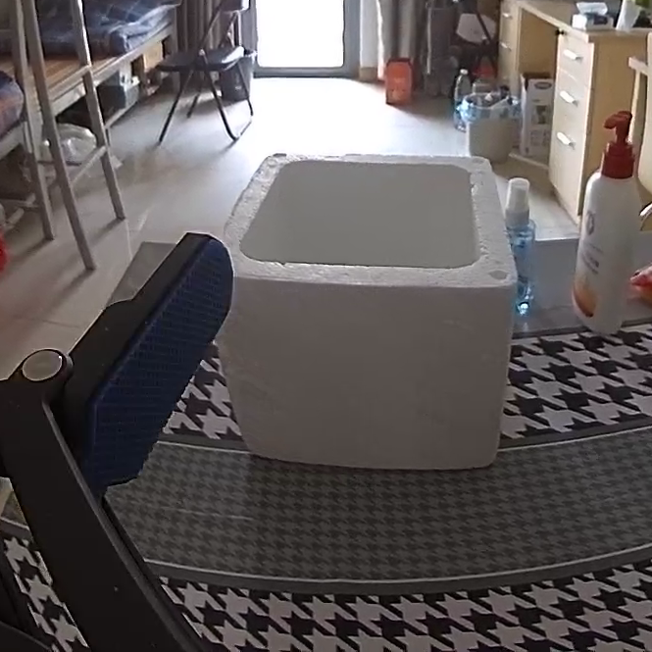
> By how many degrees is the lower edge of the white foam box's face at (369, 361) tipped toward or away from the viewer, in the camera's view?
43 degrees away from the viewer
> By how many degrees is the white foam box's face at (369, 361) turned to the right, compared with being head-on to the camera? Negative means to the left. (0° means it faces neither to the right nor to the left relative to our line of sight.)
-6
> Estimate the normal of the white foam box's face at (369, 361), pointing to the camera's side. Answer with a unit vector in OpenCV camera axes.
[-0.14, 0.63, -0.76]
